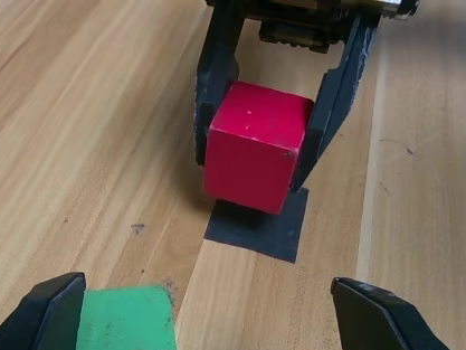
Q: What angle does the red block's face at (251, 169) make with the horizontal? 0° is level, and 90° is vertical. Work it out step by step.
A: Normal (right, down, forward): x=-0.27, y=0.64, z=-0.72
Up: x=0.13, y=-0.69, z=-0.72
Result: 88 deg
